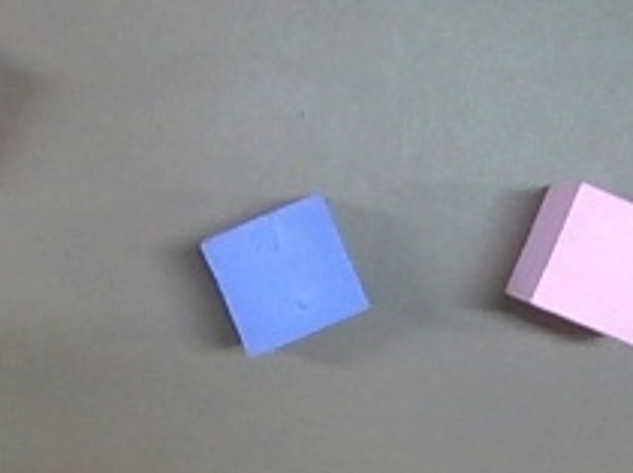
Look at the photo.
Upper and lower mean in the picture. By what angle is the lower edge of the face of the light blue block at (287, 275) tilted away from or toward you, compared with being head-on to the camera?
away by 3 degrees
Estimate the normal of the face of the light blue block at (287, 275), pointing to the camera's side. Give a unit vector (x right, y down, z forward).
(0.04, 0.02, -1.00)
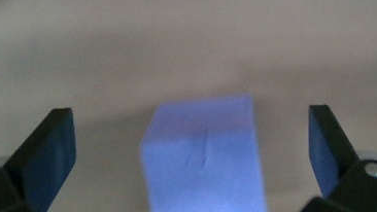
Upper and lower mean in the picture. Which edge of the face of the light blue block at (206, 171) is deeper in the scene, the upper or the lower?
lower
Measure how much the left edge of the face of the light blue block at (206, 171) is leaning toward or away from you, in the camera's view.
0 degrees
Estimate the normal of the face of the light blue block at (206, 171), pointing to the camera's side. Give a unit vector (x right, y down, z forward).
(-0.05, 0.34, -0.94)
